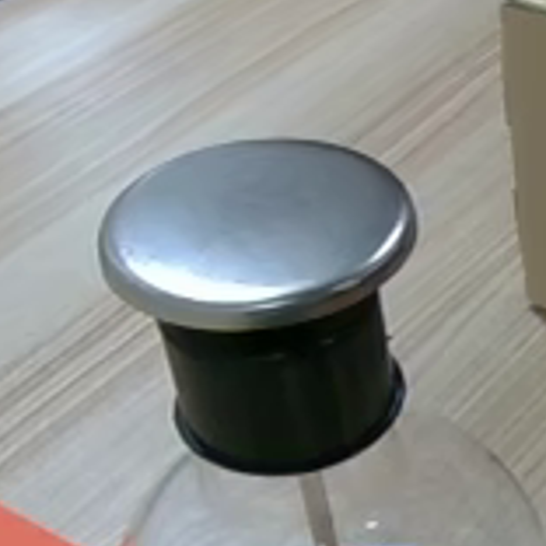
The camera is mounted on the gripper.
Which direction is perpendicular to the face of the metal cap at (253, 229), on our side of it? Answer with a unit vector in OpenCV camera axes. x=-0.15, y=-0.78, z=-0.61
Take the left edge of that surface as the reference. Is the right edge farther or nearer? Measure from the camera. nearer
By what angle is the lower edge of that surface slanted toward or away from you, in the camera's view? 54° toward me
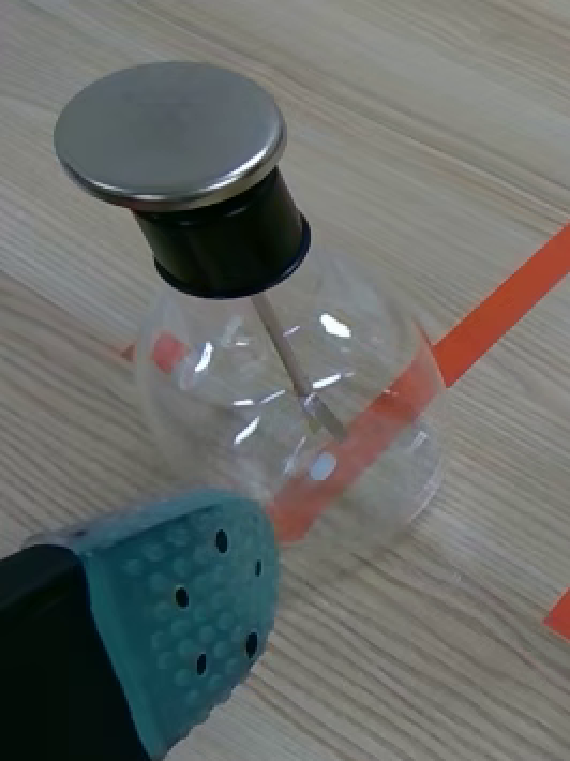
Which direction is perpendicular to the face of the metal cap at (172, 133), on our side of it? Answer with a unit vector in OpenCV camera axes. x=-0.29, y=-0.59, z=-0.75
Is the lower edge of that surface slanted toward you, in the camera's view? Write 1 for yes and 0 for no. 1
